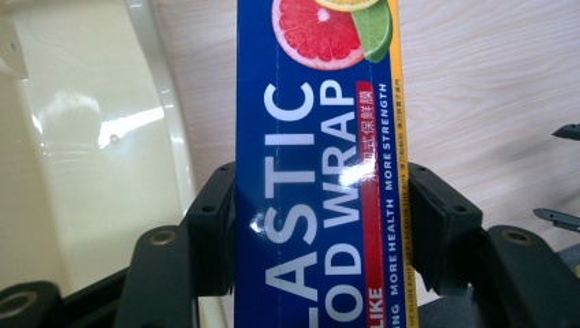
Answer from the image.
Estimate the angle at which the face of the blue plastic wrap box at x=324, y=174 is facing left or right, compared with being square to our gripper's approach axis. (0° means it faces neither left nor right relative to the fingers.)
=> Right by 3 degrees.
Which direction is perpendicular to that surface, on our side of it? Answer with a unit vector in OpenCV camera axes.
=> (0.05, -0.14, -0.99)
